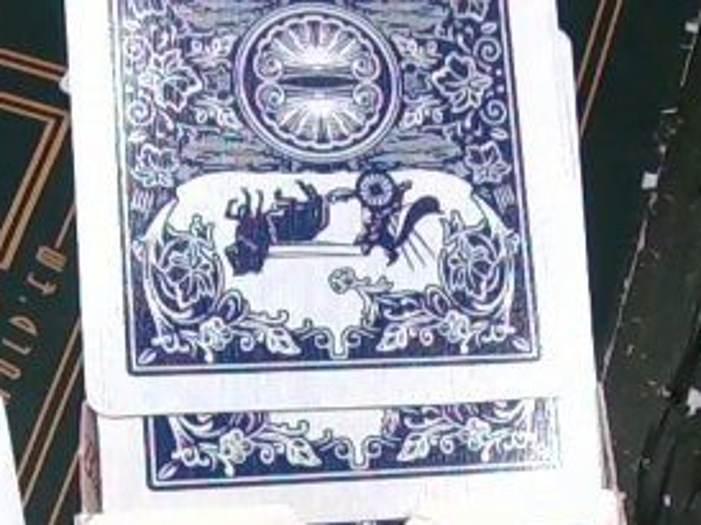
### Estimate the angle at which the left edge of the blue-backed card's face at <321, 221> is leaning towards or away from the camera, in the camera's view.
towards by 2 degrees

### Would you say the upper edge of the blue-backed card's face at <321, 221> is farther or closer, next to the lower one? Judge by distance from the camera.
farther

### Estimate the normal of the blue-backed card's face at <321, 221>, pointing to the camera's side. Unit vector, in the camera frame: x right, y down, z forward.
(0.06, -0.44, -0.90)

